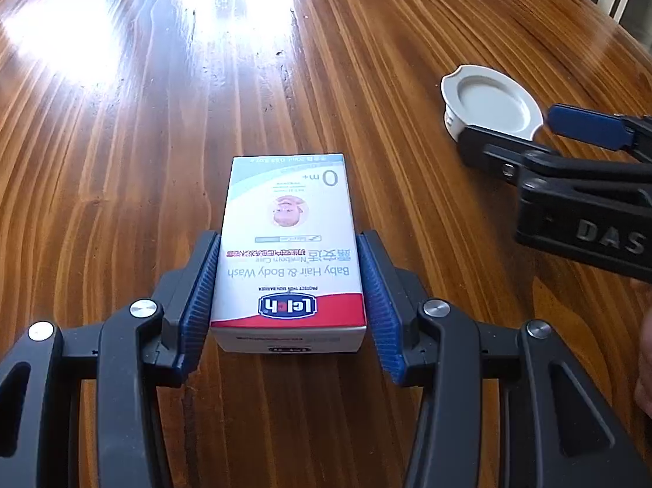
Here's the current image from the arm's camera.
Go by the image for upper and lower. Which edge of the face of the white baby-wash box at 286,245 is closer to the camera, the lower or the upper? the lower edge
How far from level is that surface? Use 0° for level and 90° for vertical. 7 deg
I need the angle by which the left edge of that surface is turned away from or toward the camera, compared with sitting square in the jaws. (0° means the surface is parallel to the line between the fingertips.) 3 deg away from the camera
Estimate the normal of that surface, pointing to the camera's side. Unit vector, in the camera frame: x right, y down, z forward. [0.04, -0.53, -0.85]
